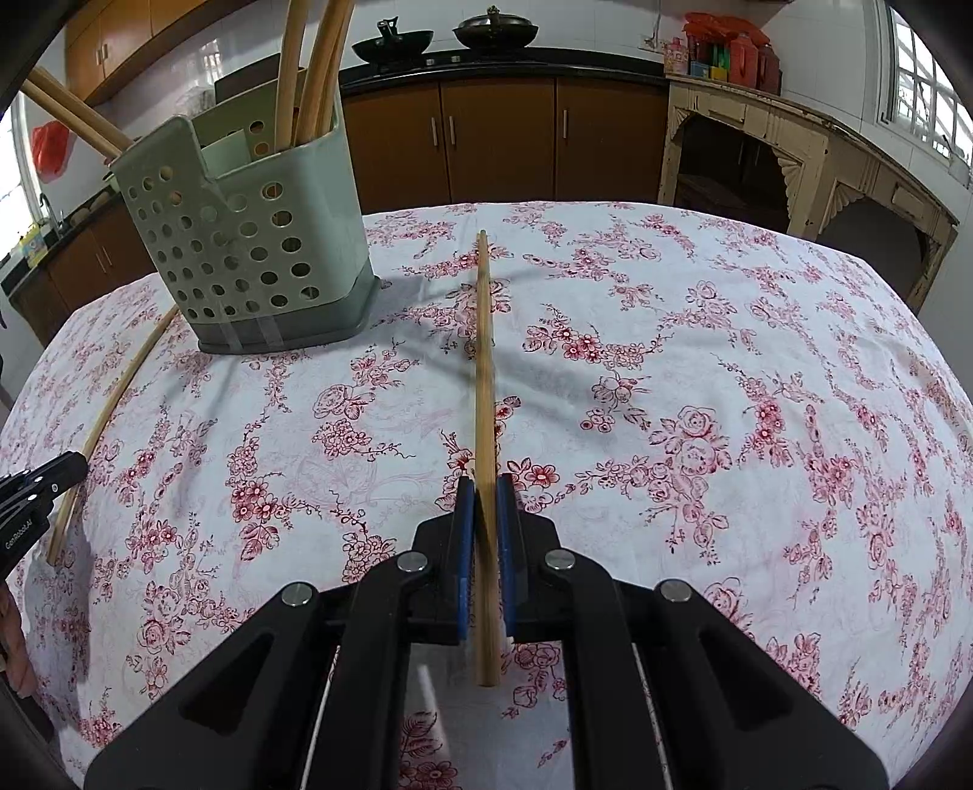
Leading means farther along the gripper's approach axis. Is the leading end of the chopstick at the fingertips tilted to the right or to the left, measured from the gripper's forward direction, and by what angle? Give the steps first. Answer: Ends: upper x=483, y=230; lower x=488, y=686
Axis, lower to upper (right, down, forward): [-0.01, -0.75, 0.66]
Fingers: [0.00, -0.26, 0.97]
Result: 1° left
